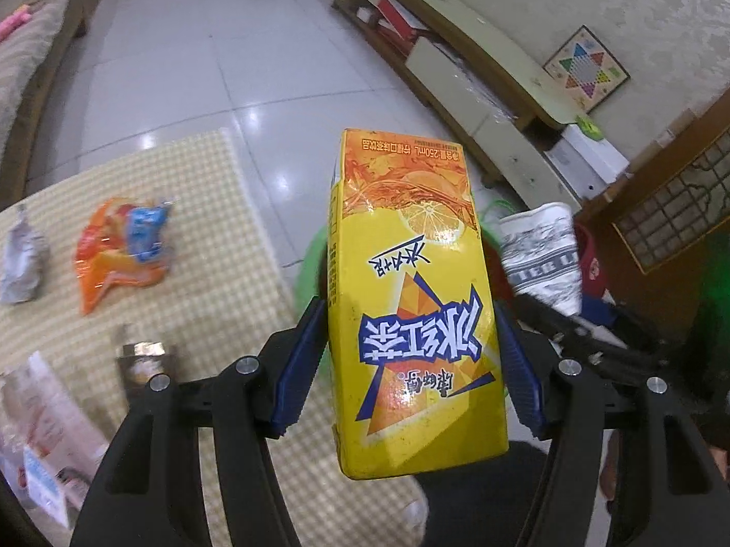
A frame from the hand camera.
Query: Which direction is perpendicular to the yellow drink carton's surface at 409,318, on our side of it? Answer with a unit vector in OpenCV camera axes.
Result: [0.12, -0.29, -0.95]
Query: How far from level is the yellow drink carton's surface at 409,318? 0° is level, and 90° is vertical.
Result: 13°
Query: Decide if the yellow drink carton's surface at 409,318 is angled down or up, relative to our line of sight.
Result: up
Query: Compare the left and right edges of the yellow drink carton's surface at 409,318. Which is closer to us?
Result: left
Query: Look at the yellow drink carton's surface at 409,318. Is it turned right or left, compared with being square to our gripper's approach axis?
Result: right
